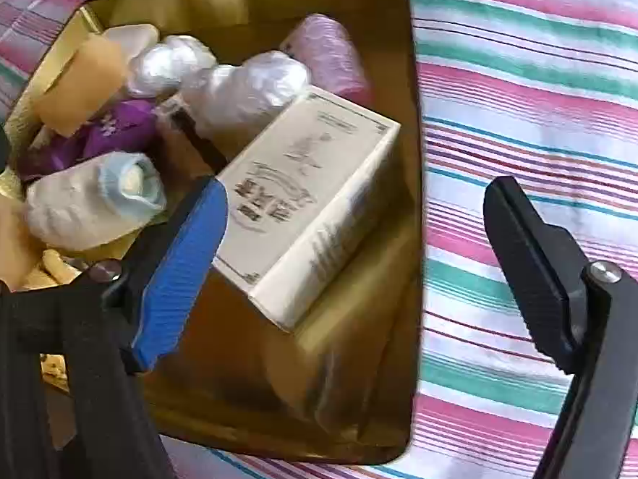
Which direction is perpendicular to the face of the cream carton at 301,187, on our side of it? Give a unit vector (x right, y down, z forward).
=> [-0.21, -0.43, -0.88]
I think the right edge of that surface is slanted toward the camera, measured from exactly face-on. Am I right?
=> Yes.
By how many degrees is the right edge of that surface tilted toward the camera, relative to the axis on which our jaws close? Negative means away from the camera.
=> 9
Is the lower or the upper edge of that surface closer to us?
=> The lower edge.
